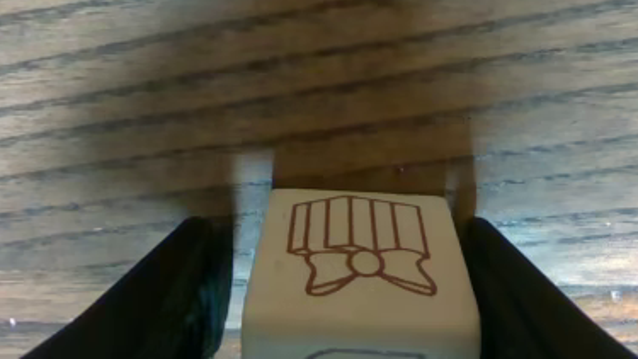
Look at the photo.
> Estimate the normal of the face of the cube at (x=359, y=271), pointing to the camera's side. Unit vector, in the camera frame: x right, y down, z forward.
[0.03, -0.84, -0.54]
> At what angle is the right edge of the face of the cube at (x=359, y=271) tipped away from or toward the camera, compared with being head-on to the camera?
away by 6°
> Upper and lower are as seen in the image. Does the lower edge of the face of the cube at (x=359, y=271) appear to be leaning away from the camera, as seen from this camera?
nope
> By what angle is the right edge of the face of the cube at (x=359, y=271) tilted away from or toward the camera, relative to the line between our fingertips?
away by 1°
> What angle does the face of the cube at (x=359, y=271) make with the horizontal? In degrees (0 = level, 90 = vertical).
89°
